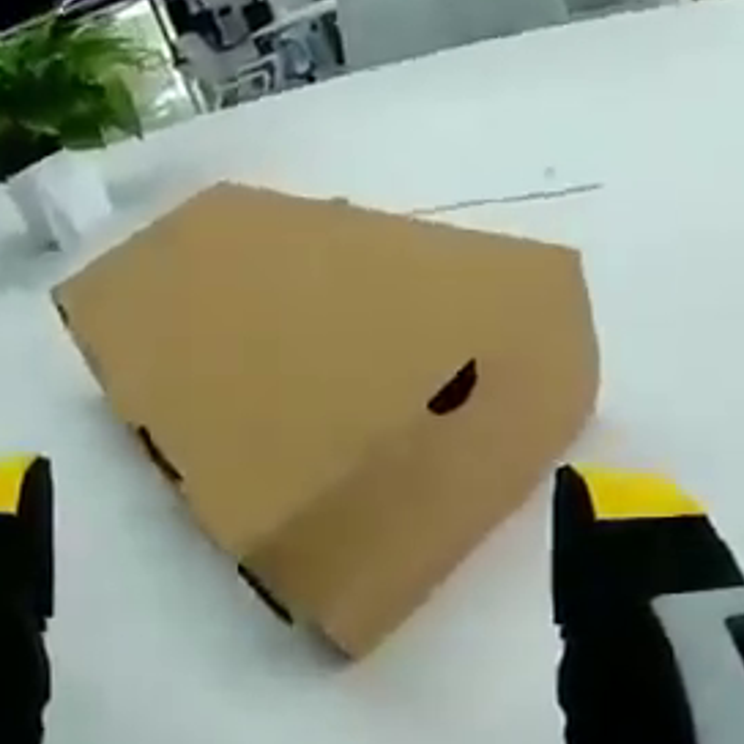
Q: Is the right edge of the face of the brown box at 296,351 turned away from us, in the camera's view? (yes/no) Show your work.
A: Normal (right, down, forward): [-0.30, -0.73, -0.62]
Result: No.
